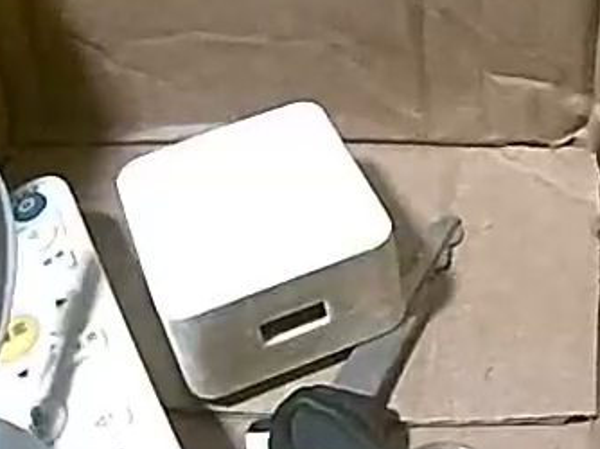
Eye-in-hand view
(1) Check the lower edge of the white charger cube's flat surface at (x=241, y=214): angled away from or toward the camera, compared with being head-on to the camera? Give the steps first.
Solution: Normal (right, down, forward): [-0.17, -0.70, -0.69]
Result: Toward.
